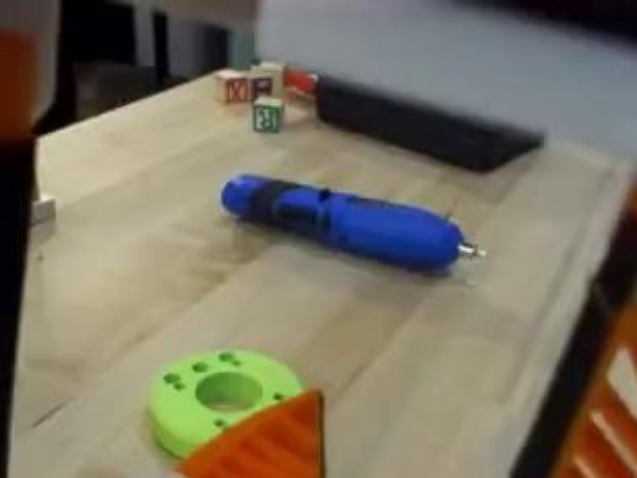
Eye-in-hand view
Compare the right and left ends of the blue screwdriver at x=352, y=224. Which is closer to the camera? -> Right.
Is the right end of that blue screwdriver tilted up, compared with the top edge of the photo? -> No.
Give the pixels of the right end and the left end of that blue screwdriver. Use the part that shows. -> x=482, y=258 and x=222, y=189
